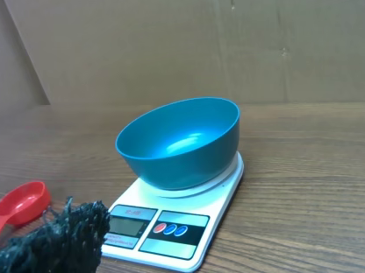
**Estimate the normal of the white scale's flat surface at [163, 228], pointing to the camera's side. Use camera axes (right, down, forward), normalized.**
[-0.30, -0.80, -0.52]

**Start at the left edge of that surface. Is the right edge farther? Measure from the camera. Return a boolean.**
False

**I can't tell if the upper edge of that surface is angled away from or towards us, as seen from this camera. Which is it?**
Away

